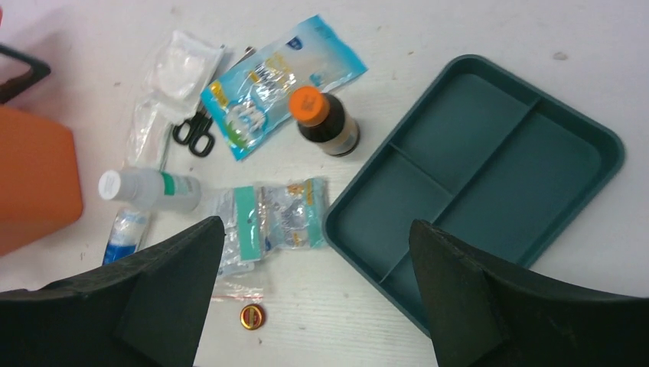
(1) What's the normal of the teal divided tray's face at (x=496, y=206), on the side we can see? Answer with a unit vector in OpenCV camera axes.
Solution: x=-0.29, y=-0.12, z=-0.95
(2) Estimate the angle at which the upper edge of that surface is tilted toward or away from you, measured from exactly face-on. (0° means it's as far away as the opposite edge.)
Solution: away from me by 4°
